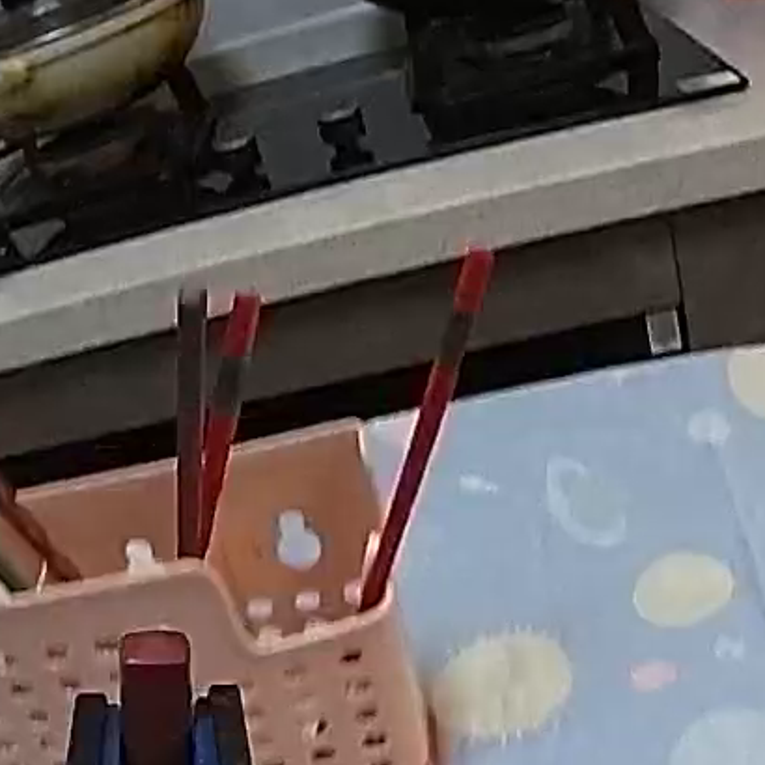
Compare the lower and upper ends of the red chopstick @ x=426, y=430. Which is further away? lower
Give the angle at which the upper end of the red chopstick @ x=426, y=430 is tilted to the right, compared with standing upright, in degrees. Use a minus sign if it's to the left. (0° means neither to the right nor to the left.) 30
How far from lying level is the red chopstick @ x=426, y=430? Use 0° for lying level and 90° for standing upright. 59°
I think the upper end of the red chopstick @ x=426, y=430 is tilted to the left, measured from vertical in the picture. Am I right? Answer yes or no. no
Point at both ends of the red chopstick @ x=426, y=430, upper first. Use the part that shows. x=483, y=247 and x=364, y=612
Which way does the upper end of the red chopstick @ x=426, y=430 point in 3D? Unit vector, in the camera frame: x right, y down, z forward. (0.28, -0.91, -0.31)
